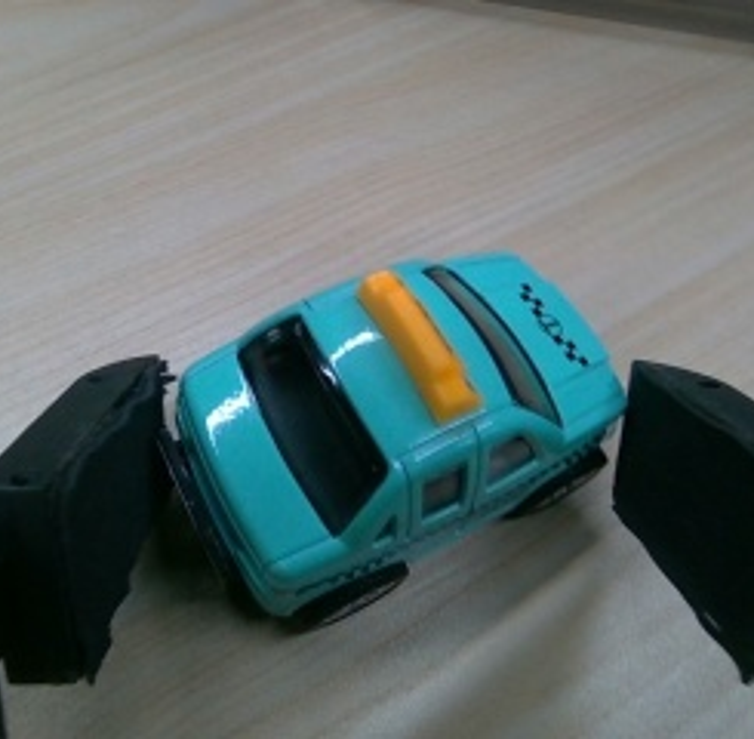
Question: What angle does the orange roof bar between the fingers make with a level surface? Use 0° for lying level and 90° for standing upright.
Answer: 0°

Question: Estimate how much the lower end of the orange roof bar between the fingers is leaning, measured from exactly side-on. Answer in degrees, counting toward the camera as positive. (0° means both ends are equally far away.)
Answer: 22

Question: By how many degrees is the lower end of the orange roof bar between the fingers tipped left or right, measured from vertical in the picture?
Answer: right by 34°

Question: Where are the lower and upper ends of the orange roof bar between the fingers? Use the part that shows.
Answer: (465, 414) and (372, 274)

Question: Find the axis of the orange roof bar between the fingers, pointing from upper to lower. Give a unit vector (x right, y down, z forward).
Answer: (0.49, 0.79, -0.37)

